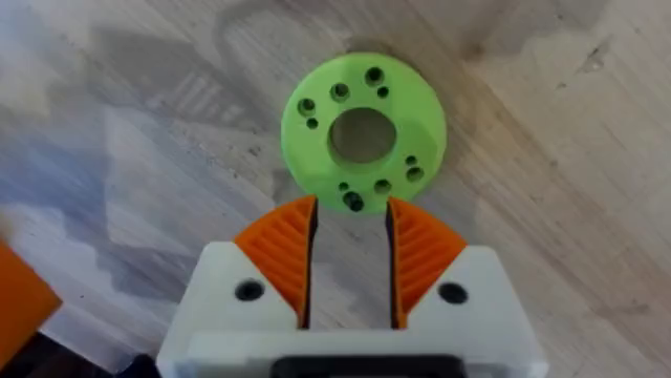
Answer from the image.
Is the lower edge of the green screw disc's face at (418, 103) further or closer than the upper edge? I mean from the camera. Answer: further
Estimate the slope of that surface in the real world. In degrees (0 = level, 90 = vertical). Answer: 1 degree
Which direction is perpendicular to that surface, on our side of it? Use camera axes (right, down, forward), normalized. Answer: (-0.05, 0.44, -0.90)
